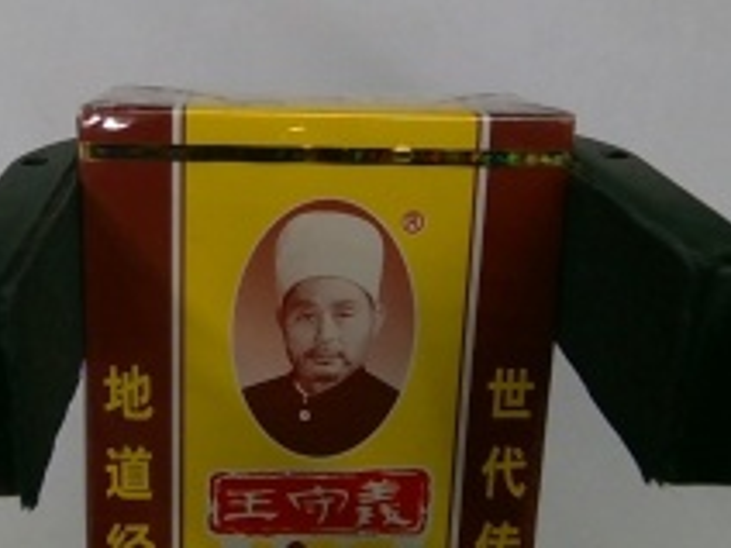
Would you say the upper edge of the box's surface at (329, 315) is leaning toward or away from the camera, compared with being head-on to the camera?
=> toward
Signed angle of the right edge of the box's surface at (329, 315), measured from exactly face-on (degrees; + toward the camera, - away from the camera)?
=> -7
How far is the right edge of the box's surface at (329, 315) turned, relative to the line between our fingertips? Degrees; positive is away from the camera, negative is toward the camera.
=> 0
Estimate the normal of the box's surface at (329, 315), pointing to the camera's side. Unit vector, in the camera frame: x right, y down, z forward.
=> x=0.16, y=0.32, z=-0.93
